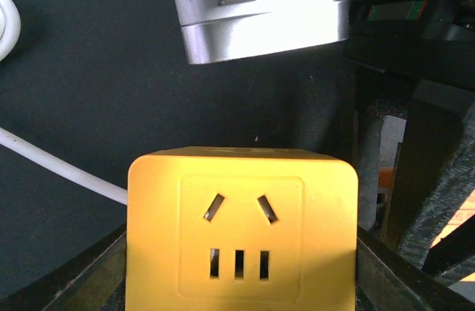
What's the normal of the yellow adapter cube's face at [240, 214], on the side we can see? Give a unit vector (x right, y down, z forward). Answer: [-0.04, 0.04, -1.00]
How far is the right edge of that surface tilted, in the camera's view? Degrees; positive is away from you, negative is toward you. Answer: -2
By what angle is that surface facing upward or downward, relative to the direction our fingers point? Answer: Up by 27 degrees.
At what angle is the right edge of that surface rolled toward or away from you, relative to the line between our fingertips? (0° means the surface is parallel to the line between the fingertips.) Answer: Toward by 1 degree.
